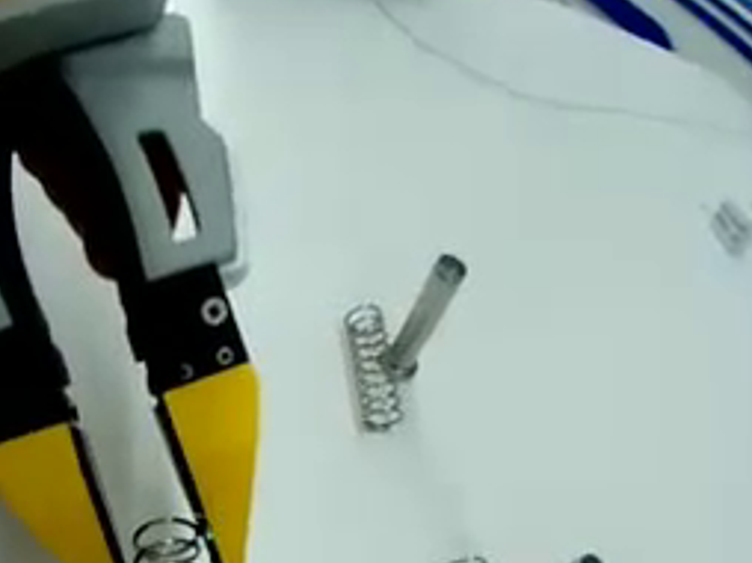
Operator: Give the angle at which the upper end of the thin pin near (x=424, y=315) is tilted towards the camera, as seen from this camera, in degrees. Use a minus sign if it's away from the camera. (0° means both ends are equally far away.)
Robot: 42
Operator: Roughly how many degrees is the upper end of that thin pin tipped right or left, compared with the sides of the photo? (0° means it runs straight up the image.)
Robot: 29° right.
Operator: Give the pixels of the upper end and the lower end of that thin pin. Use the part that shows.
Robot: (x=456, y=257) and (x=391, y=373)
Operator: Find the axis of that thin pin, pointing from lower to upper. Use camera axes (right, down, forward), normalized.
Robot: (0.31, -0.69, -0.66)
